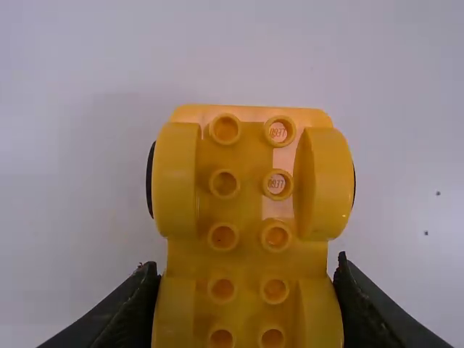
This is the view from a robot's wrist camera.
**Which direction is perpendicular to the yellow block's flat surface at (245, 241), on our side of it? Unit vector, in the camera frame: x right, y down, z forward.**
(0.03, 0.02, -1.00)

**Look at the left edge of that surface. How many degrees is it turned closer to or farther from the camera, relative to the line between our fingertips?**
closer by 3°

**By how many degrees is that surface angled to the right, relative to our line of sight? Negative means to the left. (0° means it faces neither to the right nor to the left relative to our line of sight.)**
5

